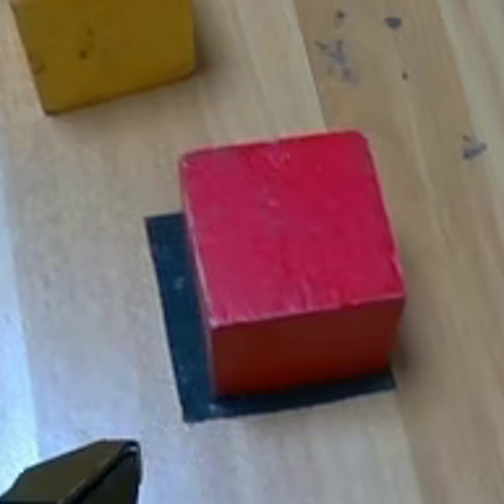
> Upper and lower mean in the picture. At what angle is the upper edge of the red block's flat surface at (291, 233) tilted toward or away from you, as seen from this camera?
26 degrees away from me
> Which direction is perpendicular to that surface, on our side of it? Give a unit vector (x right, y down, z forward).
[0.01, -0.43, -0.90]
